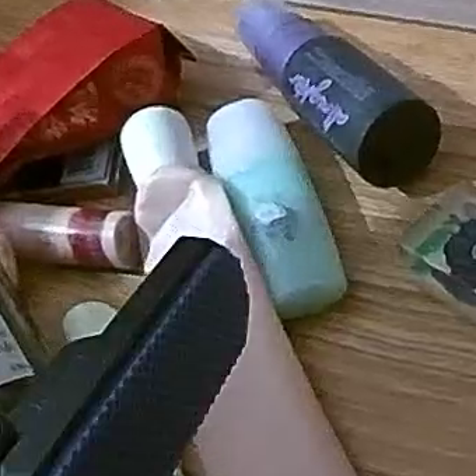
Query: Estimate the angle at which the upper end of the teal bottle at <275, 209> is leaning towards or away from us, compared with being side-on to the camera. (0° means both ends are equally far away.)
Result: 43° away
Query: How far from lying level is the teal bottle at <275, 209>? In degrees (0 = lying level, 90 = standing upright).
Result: 2°
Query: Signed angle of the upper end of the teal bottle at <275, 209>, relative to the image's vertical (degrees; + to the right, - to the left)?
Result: -23
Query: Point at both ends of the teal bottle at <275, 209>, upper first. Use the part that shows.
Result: <232, 101> and <322, 314>
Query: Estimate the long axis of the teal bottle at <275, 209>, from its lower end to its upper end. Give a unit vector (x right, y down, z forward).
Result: (-0.26, -0.71, 0.66)
